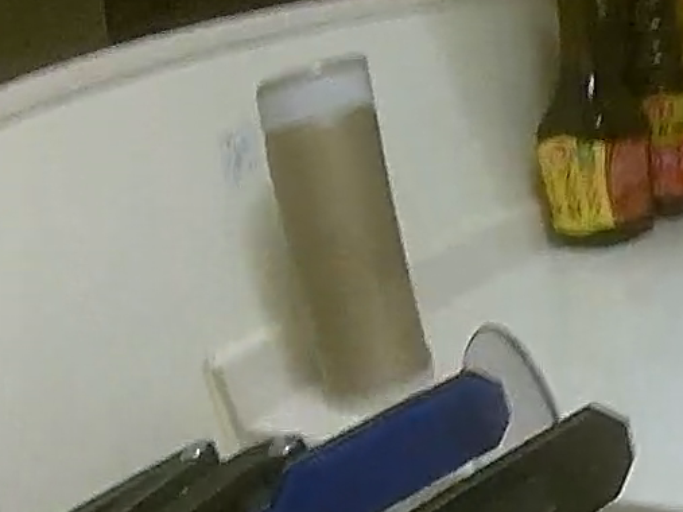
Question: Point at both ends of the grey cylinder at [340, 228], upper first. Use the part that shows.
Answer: [307, 66] and [384, 389]

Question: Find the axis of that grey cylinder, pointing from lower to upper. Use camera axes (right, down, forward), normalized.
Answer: [-0.28, -0.94, -0.19]

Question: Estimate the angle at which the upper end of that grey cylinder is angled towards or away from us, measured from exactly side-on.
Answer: towards by 9°

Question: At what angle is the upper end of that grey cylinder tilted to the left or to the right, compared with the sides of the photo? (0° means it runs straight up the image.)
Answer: left by 13°

